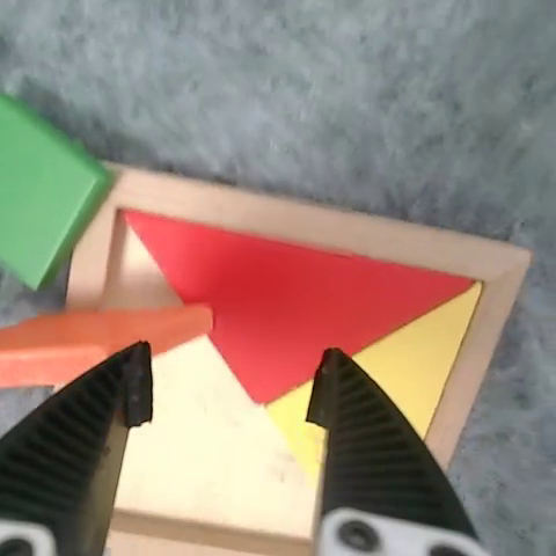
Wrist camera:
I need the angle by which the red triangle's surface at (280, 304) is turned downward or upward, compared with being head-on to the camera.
down by 23°

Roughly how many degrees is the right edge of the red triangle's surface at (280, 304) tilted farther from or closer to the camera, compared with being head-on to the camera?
farther by 7°

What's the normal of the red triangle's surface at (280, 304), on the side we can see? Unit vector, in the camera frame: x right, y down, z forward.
[0.10, 0.34, -0.93]

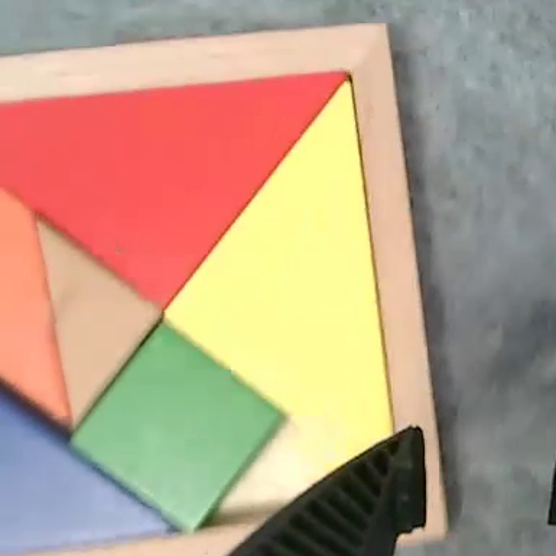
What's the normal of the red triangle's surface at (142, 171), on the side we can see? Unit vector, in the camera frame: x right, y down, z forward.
[-0.22, -0.05, -0.97]

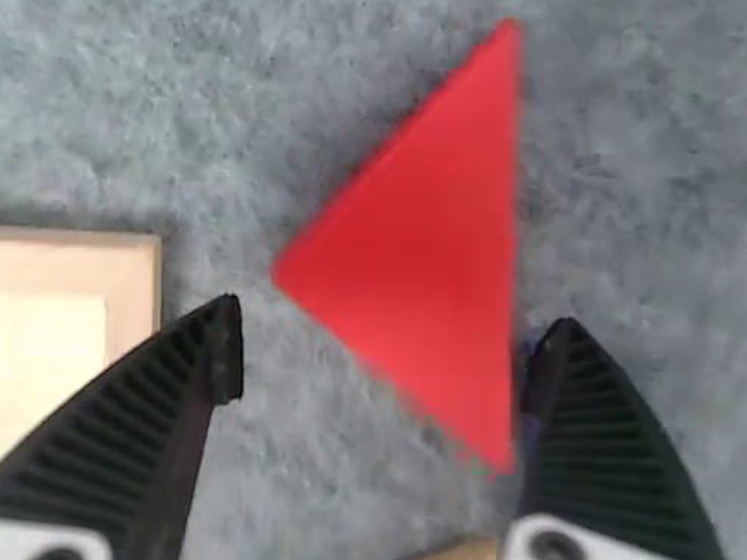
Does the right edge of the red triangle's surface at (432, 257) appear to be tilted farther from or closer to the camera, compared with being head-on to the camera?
farther

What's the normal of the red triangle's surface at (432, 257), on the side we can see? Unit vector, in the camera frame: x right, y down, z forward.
[0.11, 0.32, -0.94]

